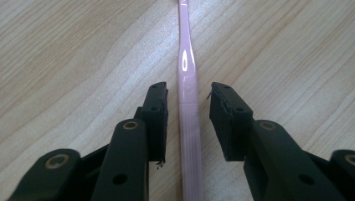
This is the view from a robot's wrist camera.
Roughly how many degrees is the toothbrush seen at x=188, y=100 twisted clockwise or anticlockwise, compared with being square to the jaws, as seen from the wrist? Anticlockwise by 3 deg
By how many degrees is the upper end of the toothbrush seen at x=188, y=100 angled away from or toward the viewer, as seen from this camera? Away from the viewer by 3 deg
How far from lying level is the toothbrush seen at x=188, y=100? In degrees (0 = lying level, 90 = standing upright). 1 deg
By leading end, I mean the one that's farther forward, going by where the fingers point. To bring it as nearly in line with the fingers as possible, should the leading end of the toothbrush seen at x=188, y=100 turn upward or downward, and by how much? Turn it downward by 70 deg
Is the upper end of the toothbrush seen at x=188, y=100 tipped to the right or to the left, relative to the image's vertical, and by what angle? To the left by 3 deg
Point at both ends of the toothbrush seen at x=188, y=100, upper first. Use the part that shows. x=183, y=0 and x=192, y=200
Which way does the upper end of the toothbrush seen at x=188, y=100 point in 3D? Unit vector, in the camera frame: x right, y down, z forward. [-0.04, -1.00, 0.04]
